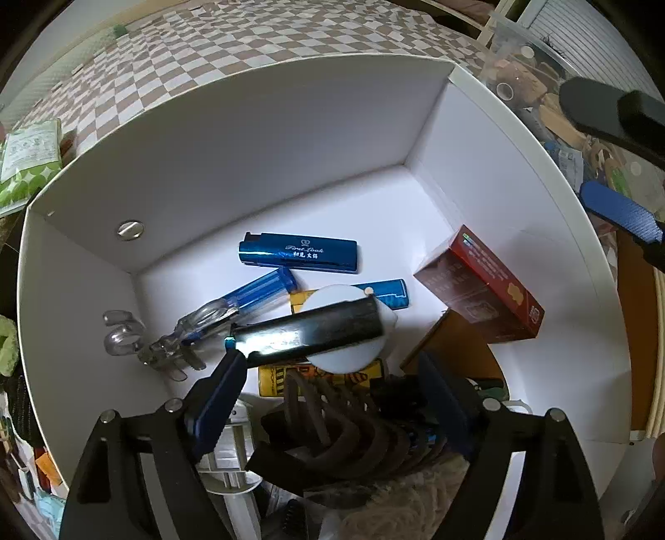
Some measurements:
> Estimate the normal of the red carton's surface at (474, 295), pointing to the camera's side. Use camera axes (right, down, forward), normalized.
[-0.63, 0.71, -0.31]
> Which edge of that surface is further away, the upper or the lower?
the lower edge
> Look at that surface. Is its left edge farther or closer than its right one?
farther
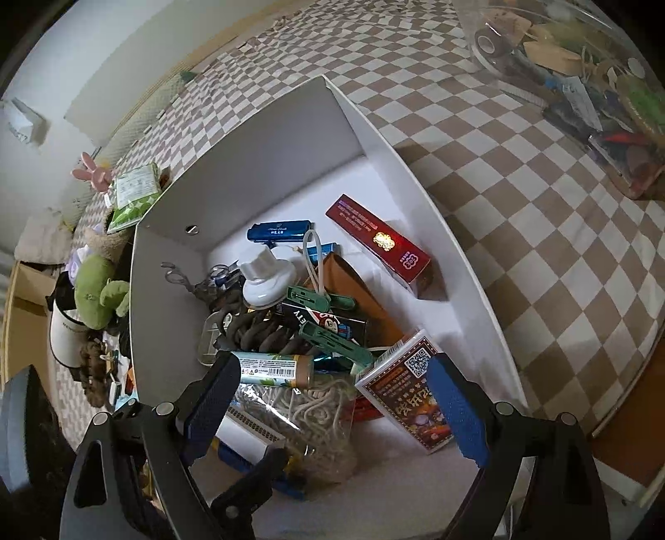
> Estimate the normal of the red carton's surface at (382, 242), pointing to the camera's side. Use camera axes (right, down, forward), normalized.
[-0.41, -0.27, -0.87]
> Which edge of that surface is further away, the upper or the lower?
the upper edge
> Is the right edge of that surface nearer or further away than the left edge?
nearer
